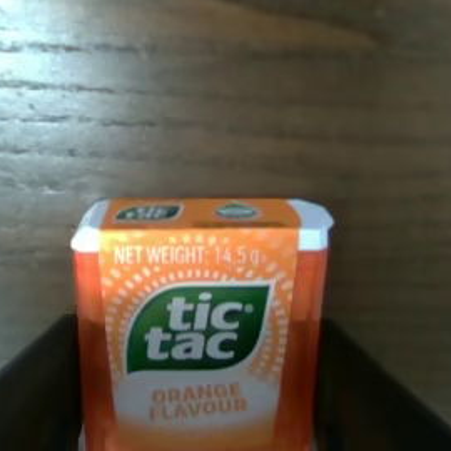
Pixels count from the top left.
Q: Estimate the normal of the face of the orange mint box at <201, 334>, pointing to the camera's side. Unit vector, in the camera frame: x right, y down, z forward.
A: (0.11, 0.25, -0.96)
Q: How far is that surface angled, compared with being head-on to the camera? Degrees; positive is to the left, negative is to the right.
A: -4
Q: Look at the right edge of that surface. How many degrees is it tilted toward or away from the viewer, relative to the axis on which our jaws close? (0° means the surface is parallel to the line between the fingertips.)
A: 4° away
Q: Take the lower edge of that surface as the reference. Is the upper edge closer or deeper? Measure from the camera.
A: Closer
